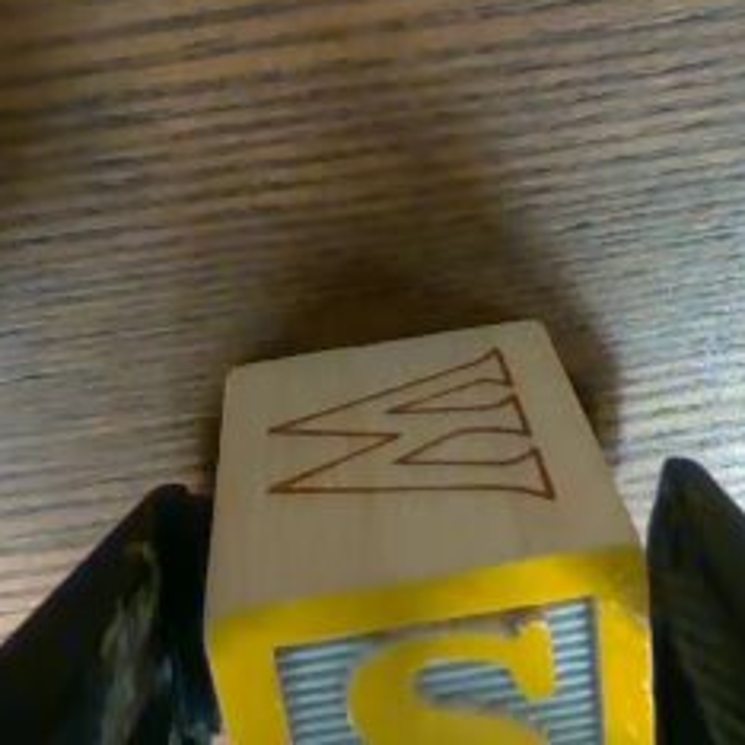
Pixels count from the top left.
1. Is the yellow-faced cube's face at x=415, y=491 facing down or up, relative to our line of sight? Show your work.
Normal (right, down, forward): [-0.13, -0.74, -0.66]
Result: up
